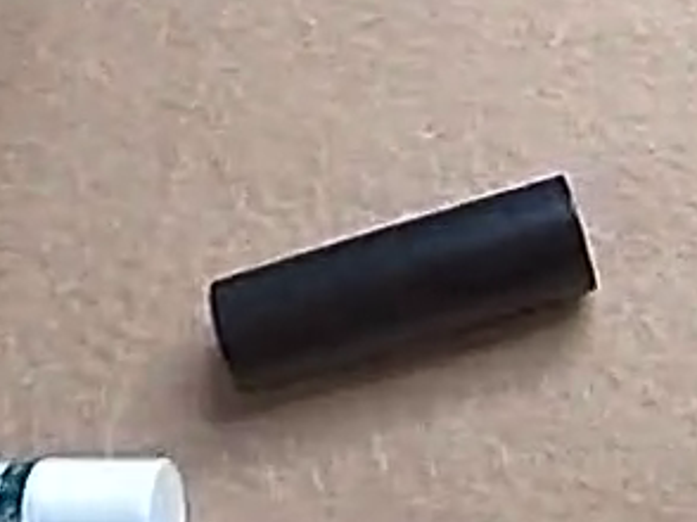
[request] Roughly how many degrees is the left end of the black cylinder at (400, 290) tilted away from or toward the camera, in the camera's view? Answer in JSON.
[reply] {"direction": "away", "degrees": 6}
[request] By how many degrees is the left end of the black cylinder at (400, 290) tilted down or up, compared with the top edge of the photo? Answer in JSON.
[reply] {"direction": "down", "degrees": 16}
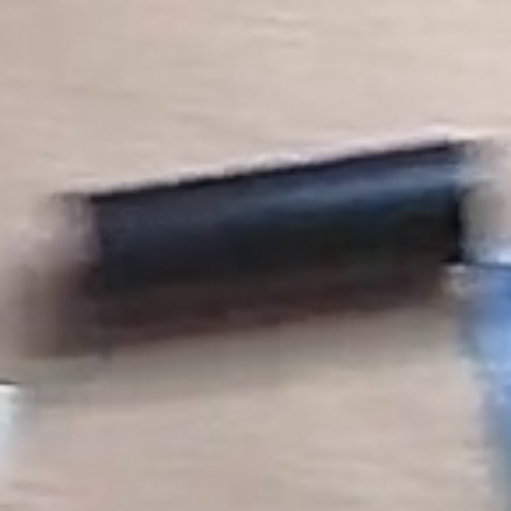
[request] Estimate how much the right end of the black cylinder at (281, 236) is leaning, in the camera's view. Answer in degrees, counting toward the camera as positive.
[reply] -3
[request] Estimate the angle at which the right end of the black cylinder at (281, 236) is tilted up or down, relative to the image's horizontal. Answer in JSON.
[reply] {"direction": "up", "degrees": 10}
